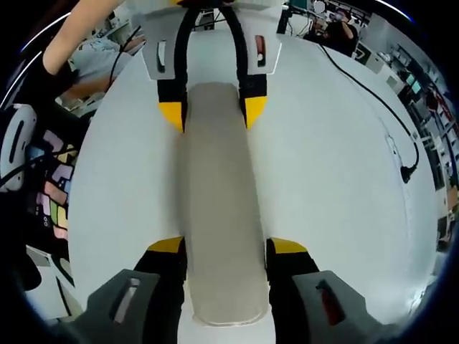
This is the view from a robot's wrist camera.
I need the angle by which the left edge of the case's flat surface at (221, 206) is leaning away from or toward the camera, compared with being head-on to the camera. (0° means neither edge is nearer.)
1 deg toward the camera
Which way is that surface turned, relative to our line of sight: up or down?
Up
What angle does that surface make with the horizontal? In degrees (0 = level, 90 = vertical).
5 deg
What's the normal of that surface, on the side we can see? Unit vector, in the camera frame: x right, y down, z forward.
(0.06, -0.43, -0.90)
